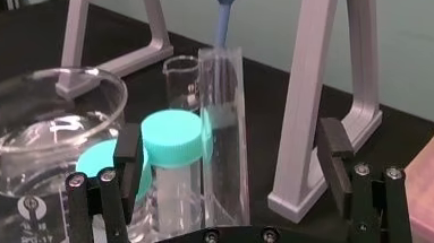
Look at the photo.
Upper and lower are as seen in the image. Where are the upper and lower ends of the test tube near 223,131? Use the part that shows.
218,48 and 227,225
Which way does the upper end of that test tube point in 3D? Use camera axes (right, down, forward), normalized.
(-0.05, -0.92, -0.39)
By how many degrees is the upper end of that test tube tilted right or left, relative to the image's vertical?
Left by 3 degrees.
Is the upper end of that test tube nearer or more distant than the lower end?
Nearer.
